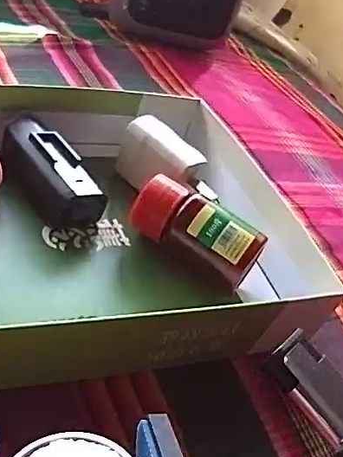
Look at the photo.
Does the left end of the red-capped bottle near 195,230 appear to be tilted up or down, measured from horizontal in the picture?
up
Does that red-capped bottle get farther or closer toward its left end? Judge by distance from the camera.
farther
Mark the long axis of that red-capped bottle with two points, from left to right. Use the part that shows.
138,194 and 251,268
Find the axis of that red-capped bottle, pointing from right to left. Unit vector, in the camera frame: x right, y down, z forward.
(-0.81, -0.53, 0.27)
